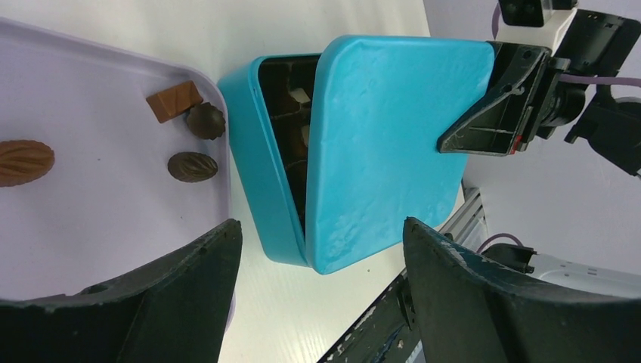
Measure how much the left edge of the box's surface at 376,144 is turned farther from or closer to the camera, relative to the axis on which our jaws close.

35 degrees closer

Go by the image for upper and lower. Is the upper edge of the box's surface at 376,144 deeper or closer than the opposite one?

closer

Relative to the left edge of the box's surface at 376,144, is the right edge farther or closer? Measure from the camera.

farther

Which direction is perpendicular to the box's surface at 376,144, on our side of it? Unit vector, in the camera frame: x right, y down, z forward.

x=0.56, y=0.40, z=-0.72

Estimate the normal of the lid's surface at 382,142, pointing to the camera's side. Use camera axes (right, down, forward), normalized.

x=0.57, y=0.41, z=-0.72

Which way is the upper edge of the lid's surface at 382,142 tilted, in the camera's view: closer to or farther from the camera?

closer

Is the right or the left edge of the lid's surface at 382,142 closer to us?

left

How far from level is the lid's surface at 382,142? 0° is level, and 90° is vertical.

29 degrees

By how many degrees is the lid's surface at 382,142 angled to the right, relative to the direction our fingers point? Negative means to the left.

37

